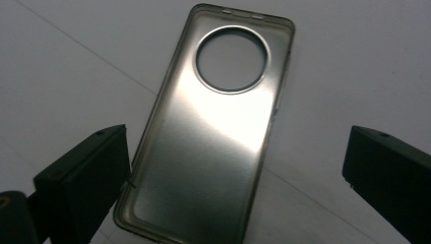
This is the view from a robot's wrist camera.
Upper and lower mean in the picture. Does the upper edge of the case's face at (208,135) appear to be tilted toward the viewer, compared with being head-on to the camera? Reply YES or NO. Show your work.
Normal (right, down, forward): [-0.08, -0.28, -0.96]
Result: NO
